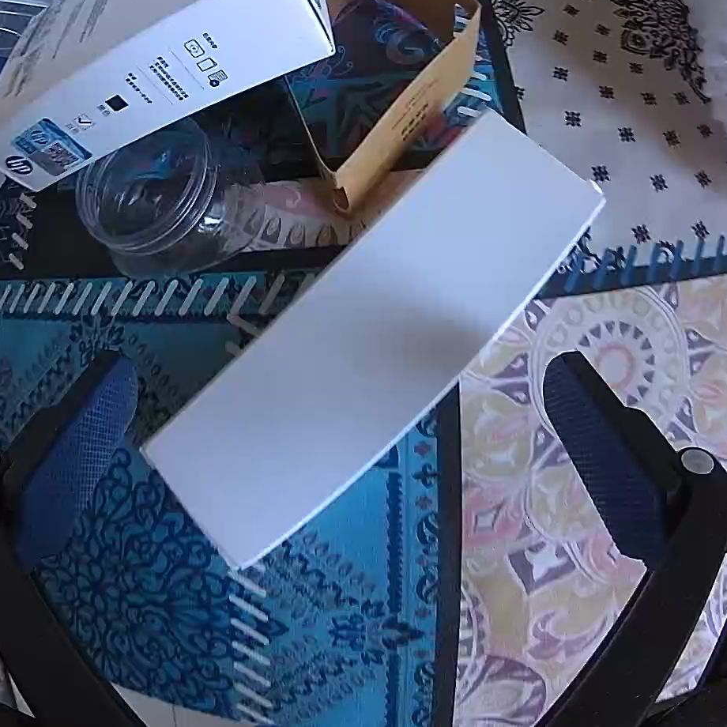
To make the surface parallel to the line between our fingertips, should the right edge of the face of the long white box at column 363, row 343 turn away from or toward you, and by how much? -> turn it away from me by 8°
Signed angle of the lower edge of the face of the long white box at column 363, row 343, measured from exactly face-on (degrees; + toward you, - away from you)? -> 5
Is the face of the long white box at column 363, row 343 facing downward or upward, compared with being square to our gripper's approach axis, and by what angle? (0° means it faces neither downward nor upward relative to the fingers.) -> upward by 35°
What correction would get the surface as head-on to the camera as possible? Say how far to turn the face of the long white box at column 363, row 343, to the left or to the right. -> turn it to the right by 5°
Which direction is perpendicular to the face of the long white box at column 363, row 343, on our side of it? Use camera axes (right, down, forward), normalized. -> [-0.09, -0.05, -0.99]
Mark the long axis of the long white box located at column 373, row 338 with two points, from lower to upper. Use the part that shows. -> column 182, row 517 and column 549, row 142
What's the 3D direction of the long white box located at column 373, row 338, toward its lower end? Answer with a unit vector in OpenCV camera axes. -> [-0.70, 0.72, 0.03]
